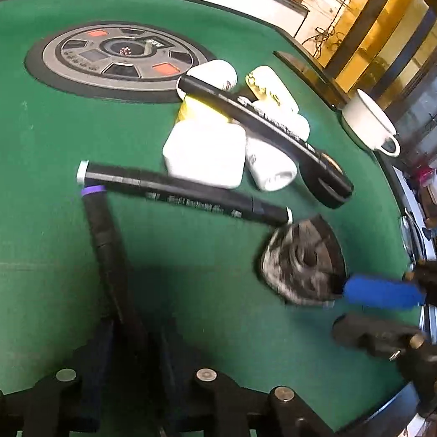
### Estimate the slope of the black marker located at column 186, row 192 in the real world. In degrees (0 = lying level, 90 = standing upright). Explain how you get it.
Ends: left column 77, row 172; right column 291, row 222
Axis, right to left (right, down, forward): x=-0.91, y=-0.21, z=-0.36
Up: x=0.42, y=-0.46, z=-0.78
Result: 0°

